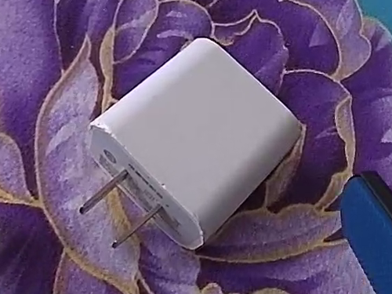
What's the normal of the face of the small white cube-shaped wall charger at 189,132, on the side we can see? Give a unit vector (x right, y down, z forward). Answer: x=0.23, y=-0.36, z=-0.90
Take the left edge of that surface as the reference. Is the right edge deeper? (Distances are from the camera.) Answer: Yep.
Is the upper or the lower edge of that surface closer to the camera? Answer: Lower.
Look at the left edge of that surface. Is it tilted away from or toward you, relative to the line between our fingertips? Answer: Toward.
